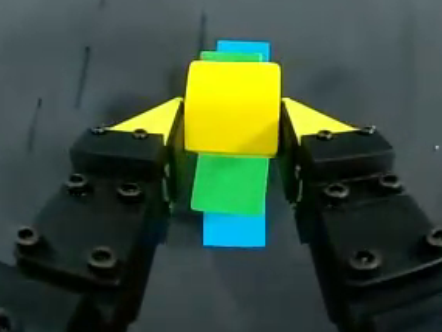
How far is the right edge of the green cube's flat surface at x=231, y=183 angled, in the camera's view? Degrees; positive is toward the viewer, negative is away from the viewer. 3
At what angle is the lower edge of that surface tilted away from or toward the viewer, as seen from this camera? toward by 2 deg
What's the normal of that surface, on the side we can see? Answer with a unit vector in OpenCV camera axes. x=-0.08, y=-0.09, z=-0.99
